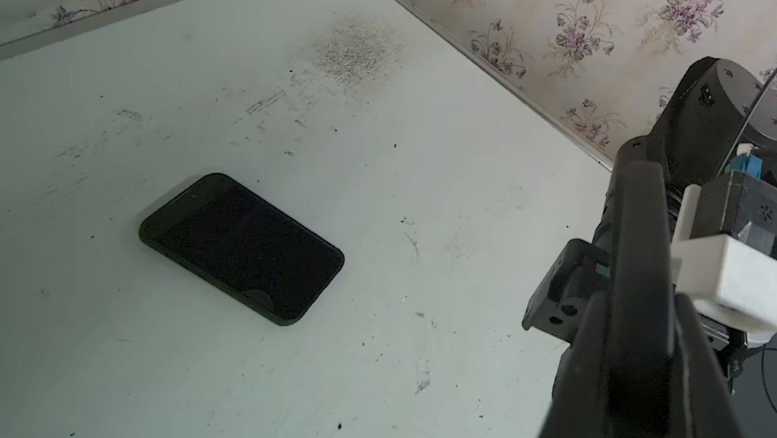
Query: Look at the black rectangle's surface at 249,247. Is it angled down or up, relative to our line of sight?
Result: up
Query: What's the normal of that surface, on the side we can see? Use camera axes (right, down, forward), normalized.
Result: (0.26, -0.40, -0.88)
